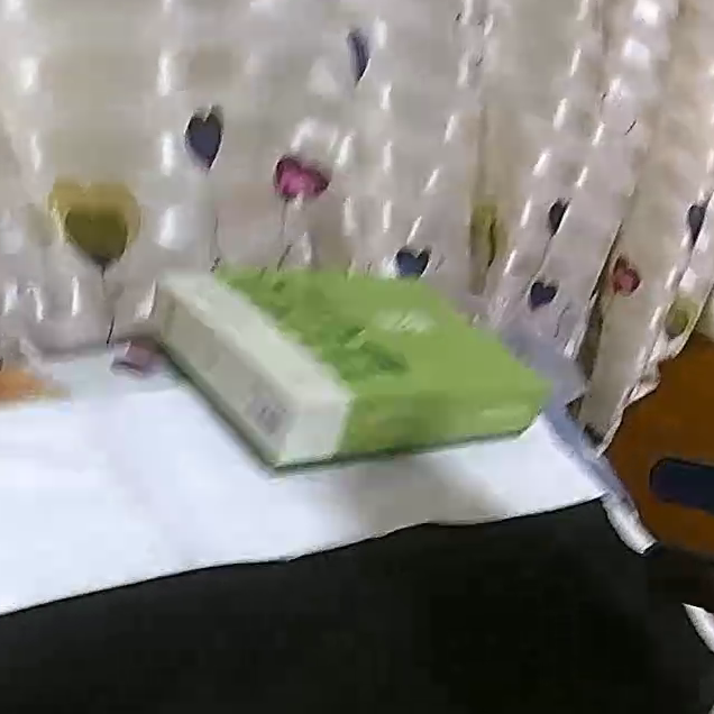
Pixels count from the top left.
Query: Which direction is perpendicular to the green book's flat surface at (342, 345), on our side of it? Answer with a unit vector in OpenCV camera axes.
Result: (0.32, -0.85, -0.41)
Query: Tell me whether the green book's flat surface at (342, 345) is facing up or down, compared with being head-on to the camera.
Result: up
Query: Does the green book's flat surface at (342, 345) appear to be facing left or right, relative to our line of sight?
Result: right
